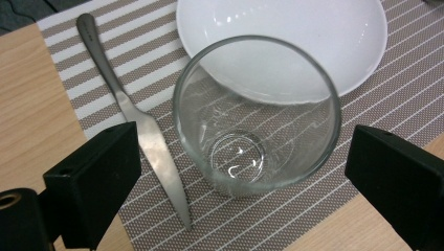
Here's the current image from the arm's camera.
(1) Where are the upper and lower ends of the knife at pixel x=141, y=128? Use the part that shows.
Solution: x=77, y=16 and x=196, y=225
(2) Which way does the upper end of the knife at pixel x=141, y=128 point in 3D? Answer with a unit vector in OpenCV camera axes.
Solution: [-0.55, -0.79, 0.26]
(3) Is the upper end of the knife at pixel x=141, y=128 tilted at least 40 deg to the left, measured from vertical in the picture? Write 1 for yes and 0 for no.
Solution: 0
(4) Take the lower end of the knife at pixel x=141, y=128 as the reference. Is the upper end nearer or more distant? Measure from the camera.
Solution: More distant.
